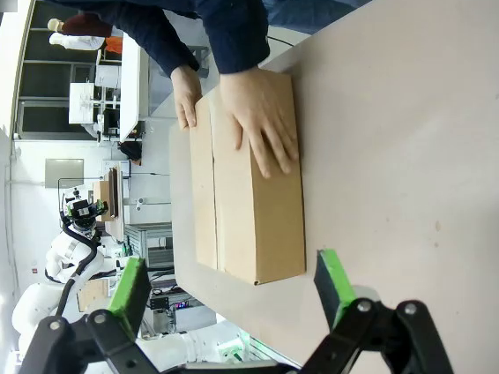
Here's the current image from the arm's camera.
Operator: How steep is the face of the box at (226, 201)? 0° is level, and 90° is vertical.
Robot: 0 degrees
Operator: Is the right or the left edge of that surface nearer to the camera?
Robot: right
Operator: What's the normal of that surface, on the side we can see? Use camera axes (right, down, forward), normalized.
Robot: (-0.84, 0.04, -0.54)
